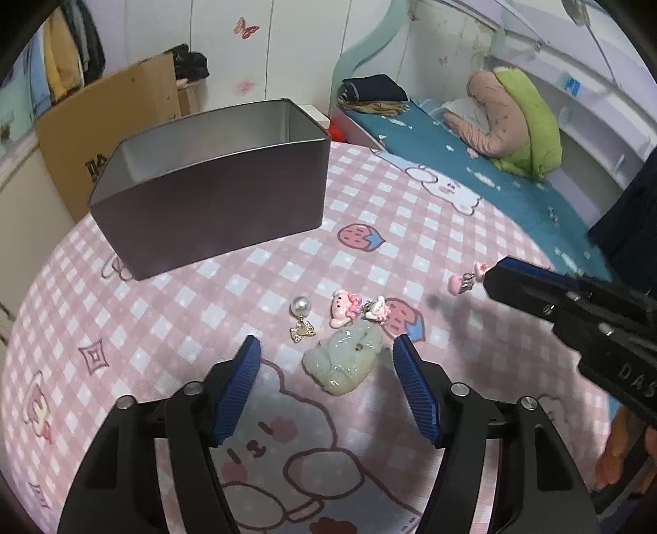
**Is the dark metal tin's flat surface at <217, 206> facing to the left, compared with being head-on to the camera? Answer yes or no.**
no

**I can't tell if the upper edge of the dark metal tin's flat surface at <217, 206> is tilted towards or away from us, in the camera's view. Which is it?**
towards us

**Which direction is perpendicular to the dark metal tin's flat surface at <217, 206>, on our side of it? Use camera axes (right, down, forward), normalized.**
x=0.41, y=0.76, z=-0.51

